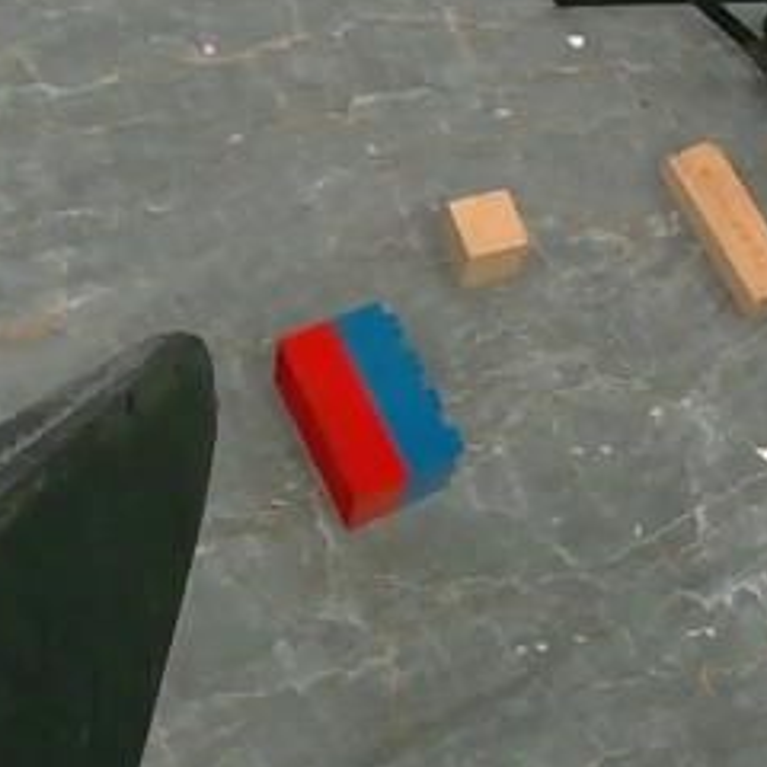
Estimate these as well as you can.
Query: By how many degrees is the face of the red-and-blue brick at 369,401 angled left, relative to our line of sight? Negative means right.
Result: -4
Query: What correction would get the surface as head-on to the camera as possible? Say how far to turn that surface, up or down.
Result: Turn it 22 degrees down.
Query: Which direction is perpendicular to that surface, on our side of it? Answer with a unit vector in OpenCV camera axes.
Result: [0.08, -0.39, -0.92]
